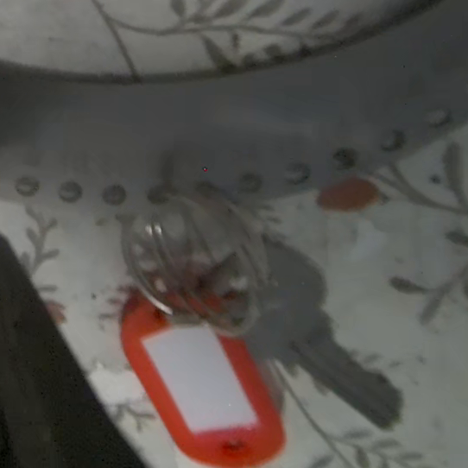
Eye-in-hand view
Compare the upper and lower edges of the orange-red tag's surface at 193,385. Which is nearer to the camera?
Upper
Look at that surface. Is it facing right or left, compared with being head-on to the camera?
Right
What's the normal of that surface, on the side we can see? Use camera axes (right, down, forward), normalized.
[0.31, 0.67, -0.68]
